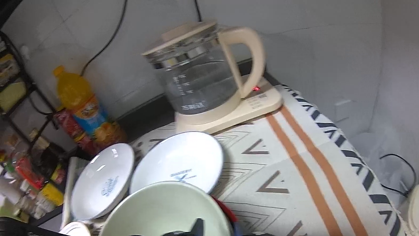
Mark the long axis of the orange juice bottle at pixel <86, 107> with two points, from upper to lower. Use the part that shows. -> <57, 66> and <118, 148>
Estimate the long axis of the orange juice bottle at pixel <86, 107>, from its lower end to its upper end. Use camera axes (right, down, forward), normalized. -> x=-0.38, y=-0.80, z=-0.47
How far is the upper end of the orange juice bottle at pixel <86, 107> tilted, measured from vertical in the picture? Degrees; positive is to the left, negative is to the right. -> 37
